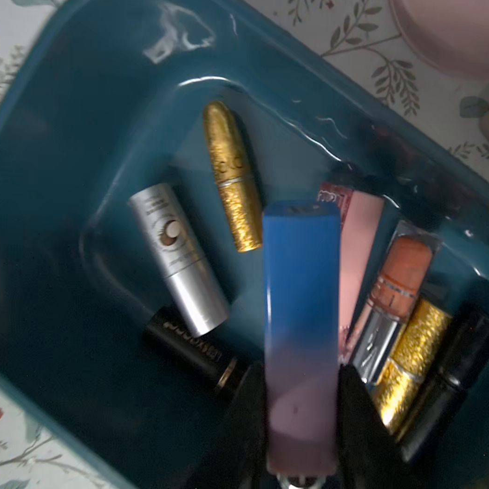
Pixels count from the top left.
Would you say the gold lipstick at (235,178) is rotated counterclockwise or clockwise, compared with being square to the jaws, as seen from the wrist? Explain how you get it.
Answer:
Ends: upper (214,101); lower (255,249)
Axis, lower to upper (right, down, forward): [-0.29, -0.95, -0.12]
Fingers: [0.18, -0.54, 0.82]
Result: Counterclockwise.
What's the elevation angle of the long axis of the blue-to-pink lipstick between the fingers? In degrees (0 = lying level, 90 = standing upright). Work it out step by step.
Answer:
Ends: upper (303,202); lower (304,479)
Axis, lower to upper (right, down, forward): [-0.03, -0.98, -0.18]
Up: [-0.27, 0.18, -0.95]
Result: 1°.
